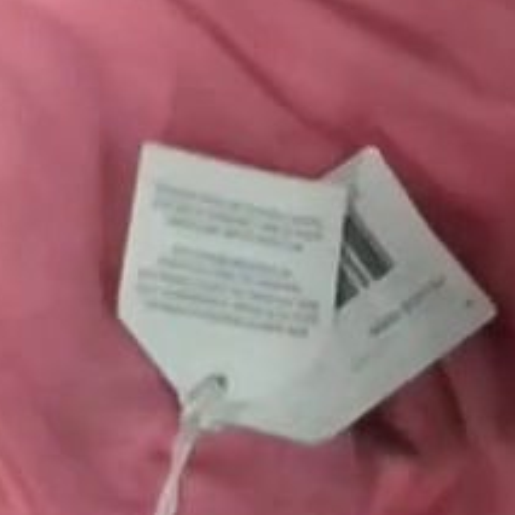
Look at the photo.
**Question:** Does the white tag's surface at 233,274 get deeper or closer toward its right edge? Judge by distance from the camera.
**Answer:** Deeper

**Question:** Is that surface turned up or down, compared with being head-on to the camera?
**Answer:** Up

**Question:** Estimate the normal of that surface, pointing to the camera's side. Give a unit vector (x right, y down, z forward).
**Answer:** (0.40, -0.17, -0.90)

